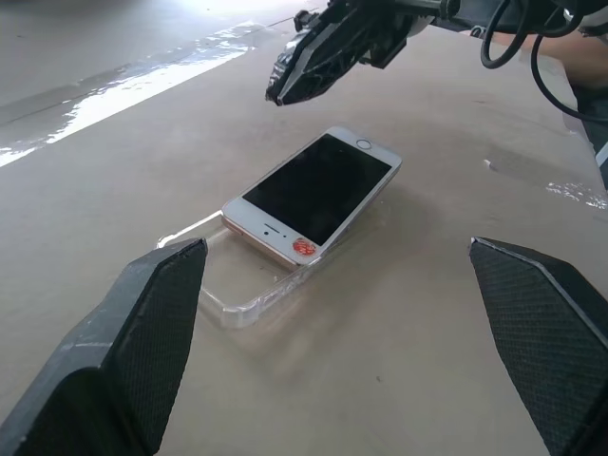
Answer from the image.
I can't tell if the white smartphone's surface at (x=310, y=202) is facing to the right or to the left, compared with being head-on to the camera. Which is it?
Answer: right
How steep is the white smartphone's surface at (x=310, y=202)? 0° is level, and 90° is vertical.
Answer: 7°
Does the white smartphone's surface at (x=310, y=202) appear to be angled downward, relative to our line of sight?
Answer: no
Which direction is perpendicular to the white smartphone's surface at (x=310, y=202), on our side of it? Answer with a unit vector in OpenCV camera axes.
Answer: x=0.11, y=-0.63, z=-0.77
